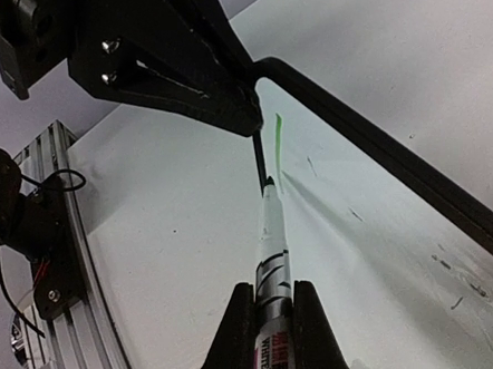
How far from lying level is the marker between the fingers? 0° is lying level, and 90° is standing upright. 26 degrees
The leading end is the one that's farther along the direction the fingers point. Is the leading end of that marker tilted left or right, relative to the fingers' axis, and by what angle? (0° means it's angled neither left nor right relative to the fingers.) 0 degrees
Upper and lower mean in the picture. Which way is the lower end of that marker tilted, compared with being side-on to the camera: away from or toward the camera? toward the camera
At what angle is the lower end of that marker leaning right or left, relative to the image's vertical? 0 degrees
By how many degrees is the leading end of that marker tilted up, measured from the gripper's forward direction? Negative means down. -6
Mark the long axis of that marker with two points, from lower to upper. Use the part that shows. column 273, row 368 and column 274, row 177
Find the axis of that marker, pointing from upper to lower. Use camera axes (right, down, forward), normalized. [-0.07, 0.53, -0.84]
